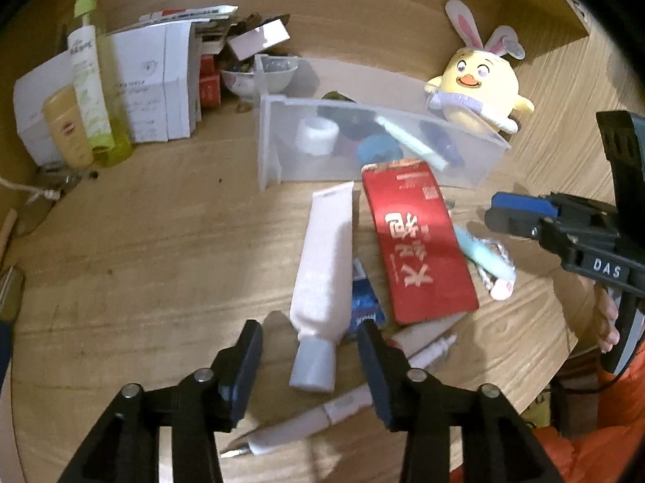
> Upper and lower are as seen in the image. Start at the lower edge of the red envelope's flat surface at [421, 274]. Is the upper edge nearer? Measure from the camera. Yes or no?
No.
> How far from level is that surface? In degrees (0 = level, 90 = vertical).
18 deg.
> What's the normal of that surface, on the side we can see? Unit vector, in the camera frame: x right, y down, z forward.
x=-0.15, y=-0.61, z=-0.78
